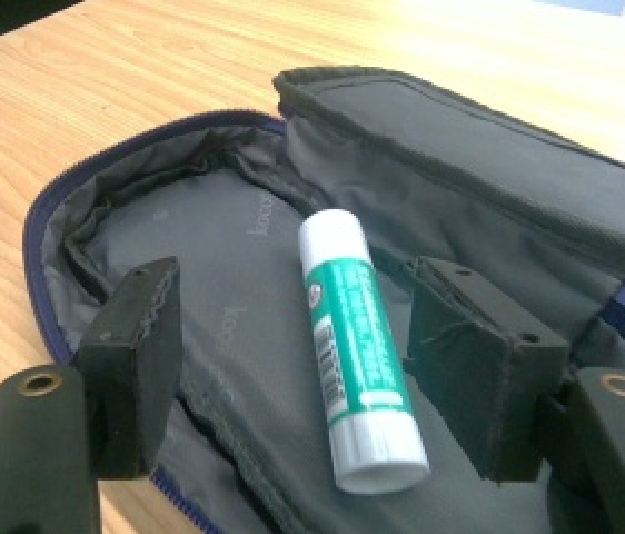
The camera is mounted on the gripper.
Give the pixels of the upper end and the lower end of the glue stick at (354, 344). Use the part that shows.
(321, 210) and (390, 492)

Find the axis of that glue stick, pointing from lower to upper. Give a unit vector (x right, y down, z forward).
x=-0.15, y=-0.73, z=0.66

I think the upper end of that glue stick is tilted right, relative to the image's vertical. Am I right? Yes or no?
No

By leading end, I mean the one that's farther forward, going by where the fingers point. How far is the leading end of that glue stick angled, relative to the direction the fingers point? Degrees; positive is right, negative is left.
-4

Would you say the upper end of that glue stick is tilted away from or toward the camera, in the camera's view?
Away

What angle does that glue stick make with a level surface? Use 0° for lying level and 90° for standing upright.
1 degree

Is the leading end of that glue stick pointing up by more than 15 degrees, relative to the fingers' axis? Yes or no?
Yes

